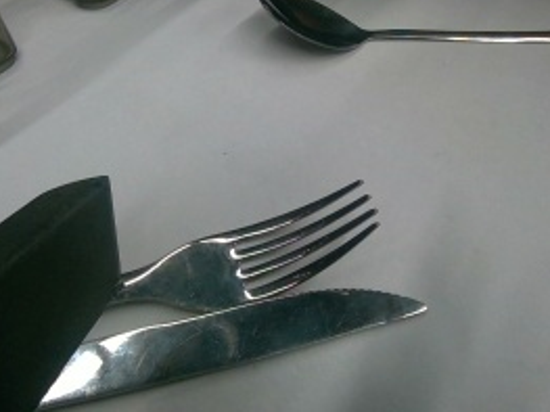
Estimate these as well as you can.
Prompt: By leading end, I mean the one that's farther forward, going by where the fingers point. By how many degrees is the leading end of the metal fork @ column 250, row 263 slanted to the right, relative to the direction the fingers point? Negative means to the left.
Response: 72

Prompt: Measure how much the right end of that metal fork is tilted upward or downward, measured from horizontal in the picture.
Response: 14 degrees upward.

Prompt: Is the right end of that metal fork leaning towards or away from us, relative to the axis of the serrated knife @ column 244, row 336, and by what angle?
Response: 3 degrees away from us.

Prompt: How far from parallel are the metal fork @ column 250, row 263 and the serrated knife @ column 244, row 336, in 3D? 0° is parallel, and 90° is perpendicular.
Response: 4 degrees.

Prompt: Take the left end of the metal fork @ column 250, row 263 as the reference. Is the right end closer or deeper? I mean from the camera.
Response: Deeper.

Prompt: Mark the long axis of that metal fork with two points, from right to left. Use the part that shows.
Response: column 381, row 232 and column 108, row 297

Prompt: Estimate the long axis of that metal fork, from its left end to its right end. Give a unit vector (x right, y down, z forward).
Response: [0.96, -0.20, 0.22]

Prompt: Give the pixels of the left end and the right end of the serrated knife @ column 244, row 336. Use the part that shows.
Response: column 40, row 382 and column 422, row 294

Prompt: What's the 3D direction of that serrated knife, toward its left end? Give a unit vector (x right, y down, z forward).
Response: [-0.97, 0.16, -0.16]

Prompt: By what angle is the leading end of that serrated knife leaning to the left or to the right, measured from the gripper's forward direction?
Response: 75 degrees to the right.

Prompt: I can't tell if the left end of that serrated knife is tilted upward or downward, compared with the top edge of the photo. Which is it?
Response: Downward.

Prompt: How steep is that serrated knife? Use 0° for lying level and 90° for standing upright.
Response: 0 degrees.

